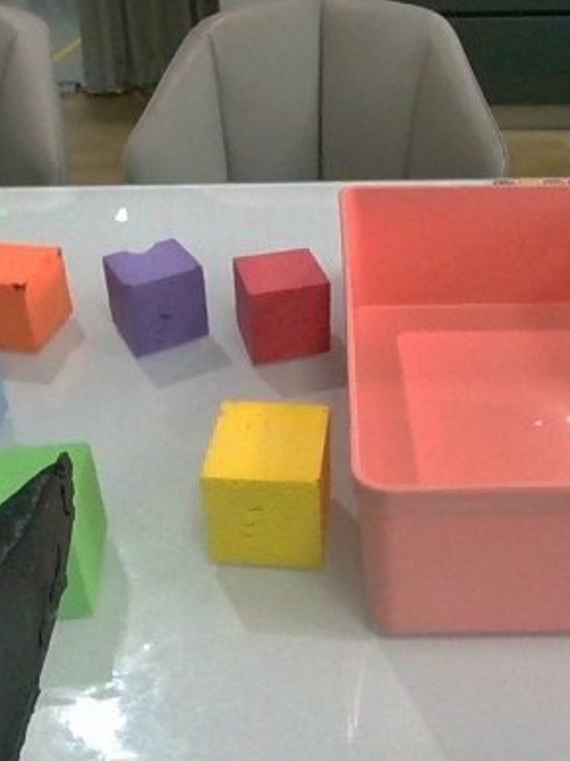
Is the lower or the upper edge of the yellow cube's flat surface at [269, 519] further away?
the lower edge
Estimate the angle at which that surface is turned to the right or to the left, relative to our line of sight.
to the left by 9 degrees
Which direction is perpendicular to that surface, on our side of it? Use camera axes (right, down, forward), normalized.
[-0.10, 0.61, -0.79]
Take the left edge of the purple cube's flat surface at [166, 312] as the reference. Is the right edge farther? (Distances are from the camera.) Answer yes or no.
yes
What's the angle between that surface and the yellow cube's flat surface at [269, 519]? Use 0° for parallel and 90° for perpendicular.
33 degrees
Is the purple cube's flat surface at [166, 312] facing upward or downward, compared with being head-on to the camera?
downward
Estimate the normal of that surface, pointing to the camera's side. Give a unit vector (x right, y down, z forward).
[0.47, 0.55, -0.70]
